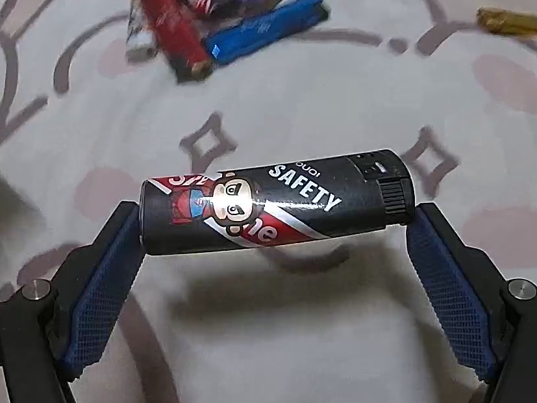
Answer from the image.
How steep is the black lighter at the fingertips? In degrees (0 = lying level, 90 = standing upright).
1 deg

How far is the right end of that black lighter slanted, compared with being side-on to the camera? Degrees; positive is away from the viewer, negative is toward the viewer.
1

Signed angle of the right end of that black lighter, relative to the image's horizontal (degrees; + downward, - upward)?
-9

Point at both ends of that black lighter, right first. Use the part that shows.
(412, 182) and (136, 224)

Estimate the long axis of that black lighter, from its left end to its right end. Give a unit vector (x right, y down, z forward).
[0.99, -0.15, 0.00]

